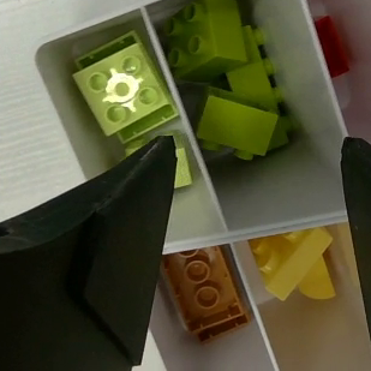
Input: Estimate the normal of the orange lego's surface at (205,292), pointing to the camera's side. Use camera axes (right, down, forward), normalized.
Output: [-0.12, 0.44, -0.89]
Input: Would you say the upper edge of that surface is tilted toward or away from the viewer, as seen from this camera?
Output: Toward
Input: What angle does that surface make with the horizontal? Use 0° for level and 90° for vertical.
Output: 13 deg
